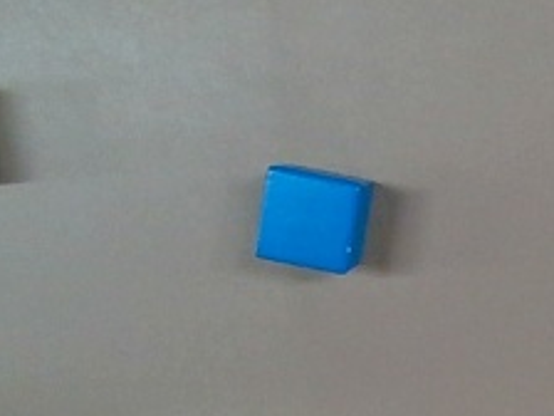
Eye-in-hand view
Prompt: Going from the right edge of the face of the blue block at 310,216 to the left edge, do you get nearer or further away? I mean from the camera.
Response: further away

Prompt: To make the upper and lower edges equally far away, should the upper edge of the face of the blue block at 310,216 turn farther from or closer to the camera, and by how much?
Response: turn it farther from the camera by 3°

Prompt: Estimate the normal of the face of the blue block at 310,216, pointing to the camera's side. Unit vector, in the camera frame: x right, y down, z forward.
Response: [-0.22, 0.04, -0.97]

